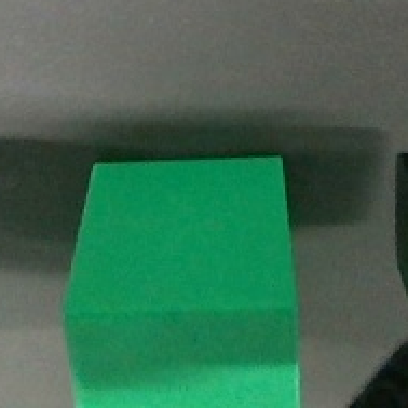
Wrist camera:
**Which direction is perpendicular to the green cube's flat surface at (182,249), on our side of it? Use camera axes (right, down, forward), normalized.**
(-0.06, -0.71, -0.70)

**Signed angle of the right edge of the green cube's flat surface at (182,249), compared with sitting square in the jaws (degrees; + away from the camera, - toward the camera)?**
-2

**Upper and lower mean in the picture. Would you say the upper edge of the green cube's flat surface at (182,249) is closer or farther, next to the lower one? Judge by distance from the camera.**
farther

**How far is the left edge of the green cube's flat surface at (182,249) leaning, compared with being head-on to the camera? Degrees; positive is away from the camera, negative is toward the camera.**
6

